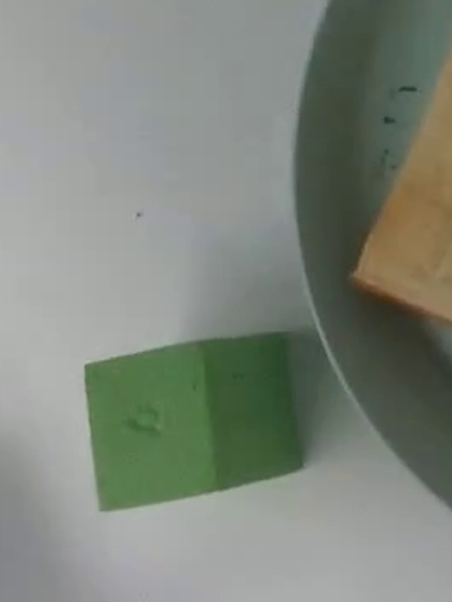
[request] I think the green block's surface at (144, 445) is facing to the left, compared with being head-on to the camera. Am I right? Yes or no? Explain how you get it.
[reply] Normal (right, down, forward): [-0.57, 0.02, -0.82]
Result: Yes.
